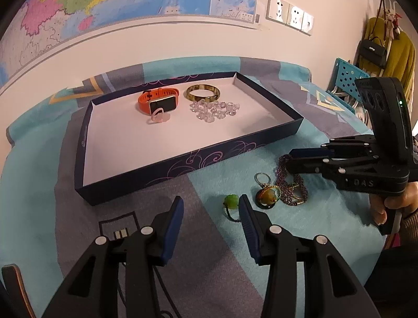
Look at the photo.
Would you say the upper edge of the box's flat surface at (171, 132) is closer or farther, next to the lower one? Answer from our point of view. Farther
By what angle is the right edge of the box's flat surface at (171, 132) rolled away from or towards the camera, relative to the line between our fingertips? 5 degrees away
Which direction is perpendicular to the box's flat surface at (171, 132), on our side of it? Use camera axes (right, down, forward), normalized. (0.09, -0.64, -0.76)
